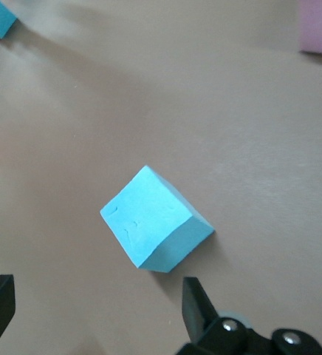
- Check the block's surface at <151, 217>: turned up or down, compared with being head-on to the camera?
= Up.
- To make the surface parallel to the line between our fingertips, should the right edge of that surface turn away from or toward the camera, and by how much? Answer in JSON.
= {"turn": "away", "degrees": 29}
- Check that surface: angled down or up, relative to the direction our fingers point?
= Up.
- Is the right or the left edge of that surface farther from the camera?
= Left.
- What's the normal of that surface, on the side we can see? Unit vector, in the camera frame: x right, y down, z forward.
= (-0.37, -0.36, -0.86)
